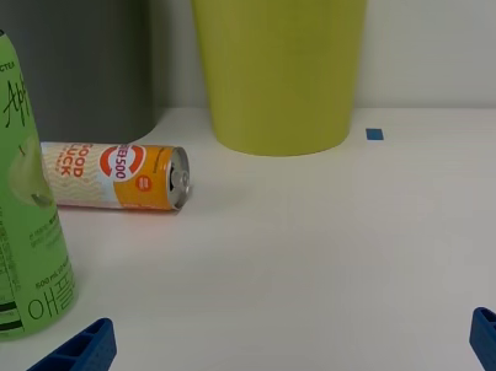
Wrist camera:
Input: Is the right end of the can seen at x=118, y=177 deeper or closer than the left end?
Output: Closer
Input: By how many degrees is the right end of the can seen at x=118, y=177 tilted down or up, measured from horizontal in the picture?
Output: 4° down
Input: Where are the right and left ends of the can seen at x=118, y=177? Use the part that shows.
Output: x=189, y=182 and x=40, y=172
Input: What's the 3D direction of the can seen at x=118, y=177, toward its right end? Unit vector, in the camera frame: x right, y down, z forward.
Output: x=0.98, y=0.07, z=-0.17
